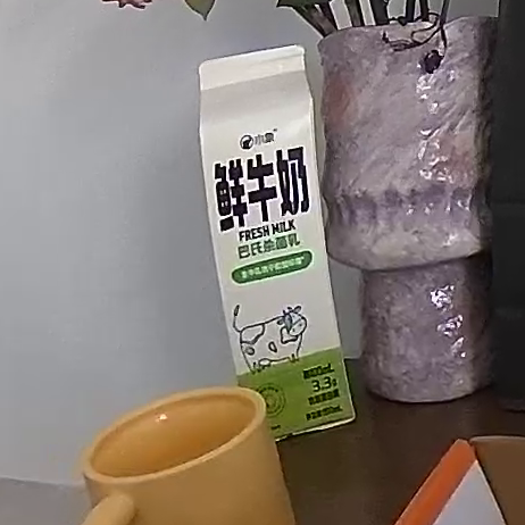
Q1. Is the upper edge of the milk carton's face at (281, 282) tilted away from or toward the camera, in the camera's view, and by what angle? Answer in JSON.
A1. {"direction": "toward", "degrees": 10}

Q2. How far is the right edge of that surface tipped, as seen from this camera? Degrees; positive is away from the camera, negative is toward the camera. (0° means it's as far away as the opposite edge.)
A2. 4

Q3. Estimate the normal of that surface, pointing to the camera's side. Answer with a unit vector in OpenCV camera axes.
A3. (0.05, 0.15, -0.99)

